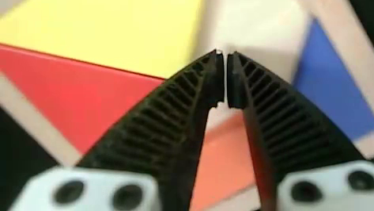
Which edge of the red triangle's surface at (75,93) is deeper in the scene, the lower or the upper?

lower

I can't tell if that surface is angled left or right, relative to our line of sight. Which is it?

left

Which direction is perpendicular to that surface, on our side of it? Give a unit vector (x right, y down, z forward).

(-0.12, 0.58, -0.80)

